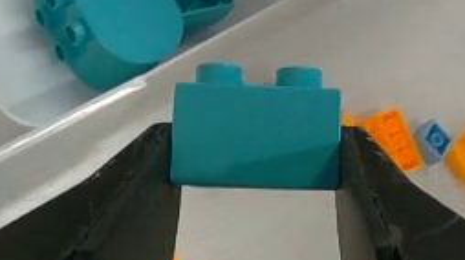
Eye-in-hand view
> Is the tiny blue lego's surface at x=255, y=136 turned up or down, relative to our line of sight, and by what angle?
up by 1°
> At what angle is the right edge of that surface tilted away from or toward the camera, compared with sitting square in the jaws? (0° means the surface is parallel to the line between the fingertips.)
away by 5°
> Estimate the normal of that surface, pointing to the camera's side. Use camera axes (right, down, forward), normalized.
x=-0.01, y=-0.03, z=-1.00
